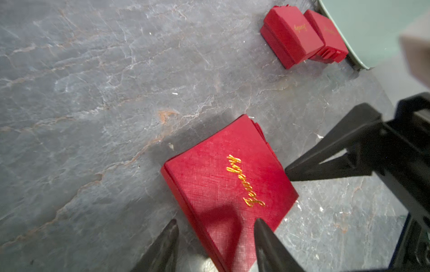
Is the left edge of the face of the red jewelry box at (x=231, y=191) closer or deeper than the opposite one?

closer

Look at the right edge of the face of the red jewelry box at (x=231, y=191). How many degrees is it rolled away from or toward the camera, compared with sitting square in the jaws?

25 deg away from the camera

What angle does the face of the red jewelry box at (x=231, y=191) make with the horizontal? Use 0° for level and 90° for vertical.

1 deg

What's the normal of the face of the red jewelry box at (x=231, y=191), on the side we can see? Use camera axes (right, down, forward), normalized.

(0.41, -0.31, -0.86)

